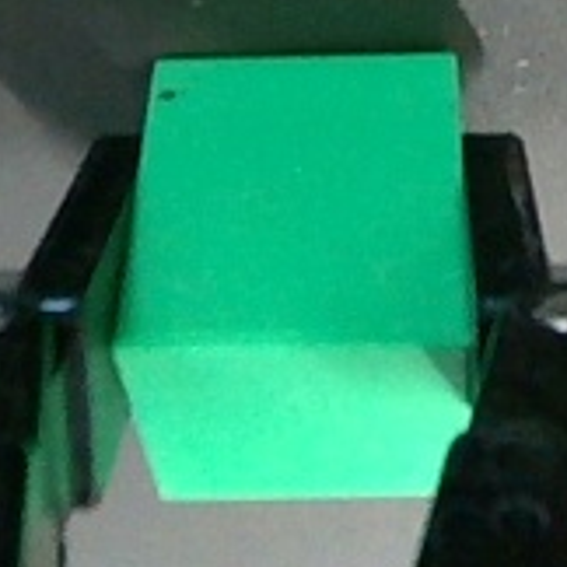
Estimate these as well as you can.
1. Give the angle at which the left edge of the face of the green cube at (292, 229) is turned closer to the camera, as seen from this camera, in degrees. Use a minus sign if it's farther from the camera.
-5
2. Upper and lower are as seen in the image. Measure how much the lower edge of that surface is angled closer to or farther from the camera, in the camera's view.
closer to the camera by 29 degrees
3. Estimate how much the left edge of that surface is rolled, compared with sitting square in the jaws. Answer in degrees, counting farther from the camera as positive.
0
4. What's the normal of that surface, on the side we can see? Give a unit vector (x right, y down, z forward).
[-0.08, -0.46, -0.89]
